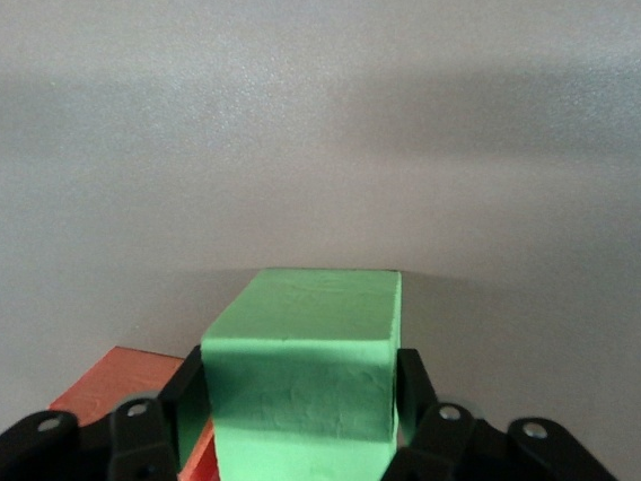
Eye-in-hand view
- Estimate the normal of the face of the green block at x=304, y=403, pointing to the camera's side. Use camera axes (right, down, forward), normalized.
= x=-0.15, y=0.30, z=-0.94
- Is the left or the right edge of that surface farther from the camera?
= Left.
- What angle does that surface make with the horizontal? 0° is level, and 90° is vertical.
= 1°.
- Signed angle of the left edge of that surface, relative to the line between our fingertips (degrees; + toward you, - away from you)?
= -7
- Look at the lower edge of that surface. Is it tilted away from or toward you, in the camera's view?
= Away.
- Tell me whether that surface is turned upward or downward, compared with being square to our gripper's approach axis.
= Down.
